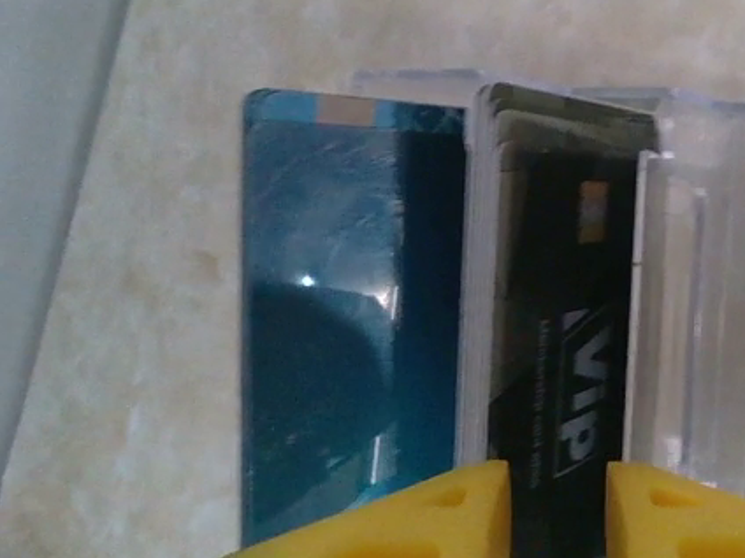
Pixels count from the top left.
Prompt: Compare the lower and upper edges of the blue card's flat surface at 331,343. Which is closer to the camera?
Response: Upper.

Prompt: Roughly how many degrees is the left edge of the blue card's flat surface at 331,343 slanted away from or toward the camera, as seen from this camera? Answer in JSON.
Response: {"direction": "away", "degrees": 7}

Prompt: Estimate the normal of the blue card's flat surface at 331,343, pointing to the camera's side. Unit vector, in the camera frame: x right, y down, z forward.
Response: x=-0.06, y=0.17, z=-0.98

